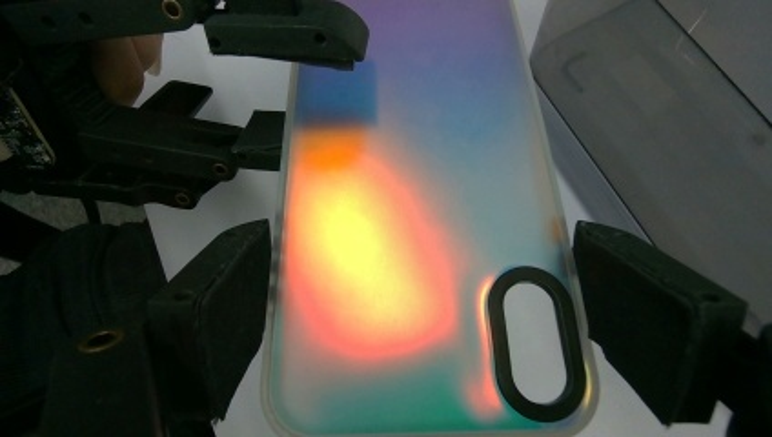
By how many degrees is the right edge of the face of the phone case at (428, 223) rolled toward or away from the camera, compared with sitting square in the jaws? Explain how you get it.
Normal (right, down, forward): (-0.04, -0.36, -0.93)
Line between the fingertips: (1.00, 0.01, 0.01)
Result: 3 degrees toward.
